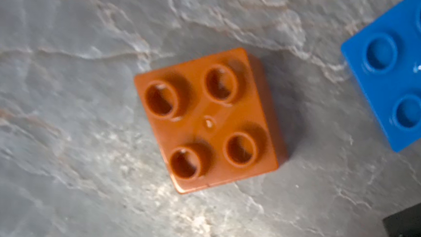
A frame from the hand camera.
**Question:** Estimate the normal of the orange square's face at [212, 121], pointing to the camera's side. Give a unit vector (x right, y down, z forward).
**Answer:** [-0.31, 0.00, -0.95]

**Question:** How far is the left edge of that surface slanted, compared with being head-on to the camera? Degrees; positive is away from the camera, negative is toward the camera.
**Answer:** 18

